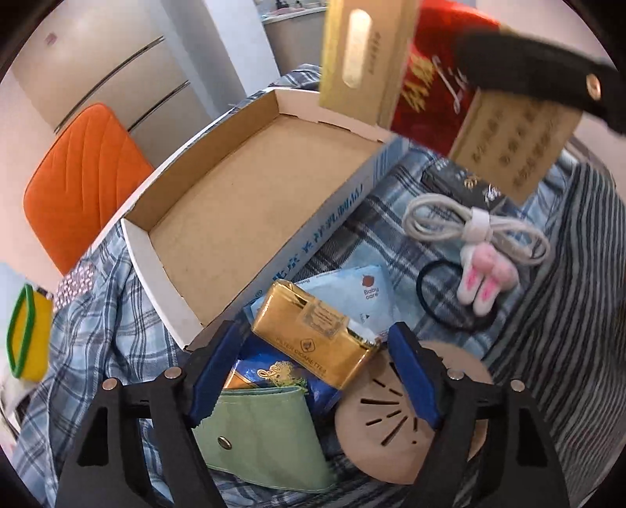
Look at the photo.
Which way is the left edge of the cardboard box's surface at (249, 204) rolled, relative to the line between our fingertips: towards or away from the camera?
Away from the camera
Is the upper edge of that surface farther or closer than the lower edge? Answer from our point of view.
Farther
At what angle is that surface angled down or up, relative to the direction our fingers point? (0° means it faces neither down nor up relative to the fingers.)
41° up
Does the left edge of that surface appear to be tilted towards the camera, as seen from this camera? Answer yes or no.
No
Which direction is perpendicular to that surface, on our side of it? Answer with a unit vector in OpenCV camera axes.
x=-0.18, y=-0.45, z=-0.87
